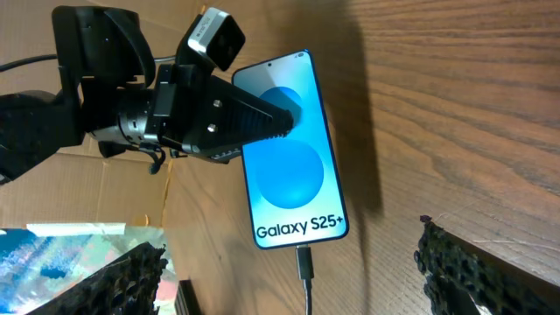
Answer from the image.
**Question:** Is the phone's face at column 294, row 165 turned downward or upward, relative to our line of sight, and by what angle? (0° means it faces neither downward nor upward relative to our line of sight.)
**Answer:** 6 deg up

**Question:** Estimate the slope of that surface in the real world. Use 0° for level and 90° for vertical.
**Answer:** 40 deg

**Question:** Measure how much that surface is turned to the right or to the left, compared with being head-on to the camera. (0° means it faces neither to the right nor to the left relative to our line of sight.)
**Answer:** 15 deg left

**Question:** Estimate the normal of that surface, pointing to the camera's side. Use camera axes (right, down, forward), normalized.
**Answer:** x=-0.30, y=-0.13, z=-0.94

